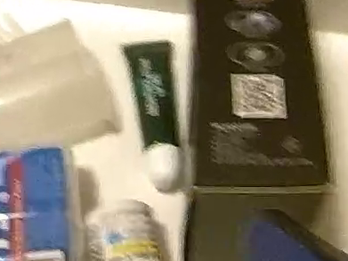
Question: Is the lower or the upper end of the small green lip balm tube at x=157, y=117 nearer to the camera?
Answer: lower

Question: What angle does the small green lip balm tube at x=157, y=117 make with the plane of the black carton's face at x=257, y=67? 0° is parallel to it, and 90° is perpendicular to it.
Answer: 6 degrees

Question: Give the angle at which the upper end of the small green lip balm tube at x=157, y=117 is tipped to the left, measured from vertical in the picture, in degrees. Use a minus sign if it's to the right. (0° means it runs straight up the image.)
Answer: 8

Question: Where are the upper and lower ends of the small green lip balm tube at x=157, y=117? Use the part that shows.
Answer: x=145, y=42 and x=167, y=192

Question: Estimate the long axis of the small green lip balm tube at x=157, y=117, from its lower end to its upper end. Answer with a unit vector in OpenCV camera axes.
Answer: x=-0.13, y=-0.77, z=0.62

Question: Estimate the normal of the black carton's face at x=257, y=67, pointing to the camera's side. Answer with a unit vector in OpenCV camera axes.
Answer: x=-0.01, y=-0.55, z=-0.84

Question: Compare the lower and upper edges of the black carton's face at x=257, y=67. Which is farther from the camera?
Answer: upper

